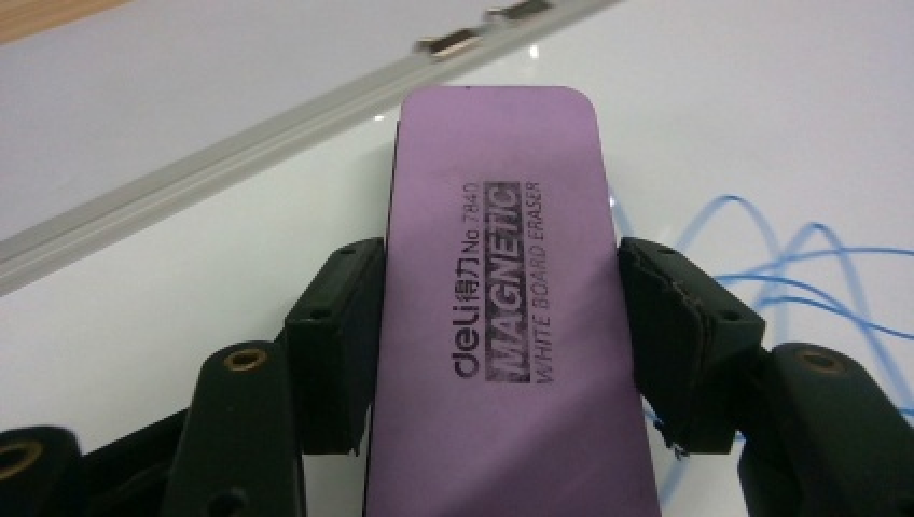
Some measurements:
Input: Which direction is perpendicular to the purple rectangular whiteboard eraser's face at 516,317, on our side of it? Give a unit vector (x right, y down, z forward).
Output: x=0.01, y=-0.43, z=-0.90
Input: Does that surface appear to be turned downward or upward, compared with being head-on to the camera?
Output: up
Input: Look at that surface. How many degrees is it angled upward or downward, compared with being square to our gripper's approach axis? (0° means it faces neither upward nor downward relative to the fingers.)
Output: 43 degrees up
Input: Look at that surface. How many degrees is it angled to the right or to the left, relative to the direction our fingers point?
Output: 1 degree right
